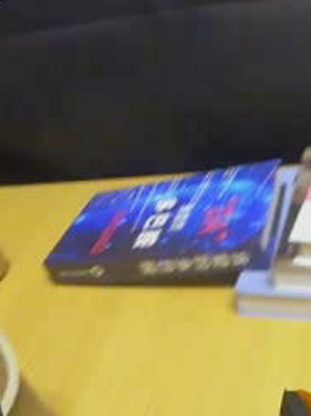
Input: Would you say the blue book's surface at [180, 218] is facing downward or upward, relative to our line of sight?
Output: upward
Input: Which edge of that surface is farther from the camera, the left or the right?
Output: the left edge
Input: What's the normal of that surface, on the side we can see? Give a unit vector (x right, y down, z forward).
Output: x=-0.35, y=-0.81, z=-0.47
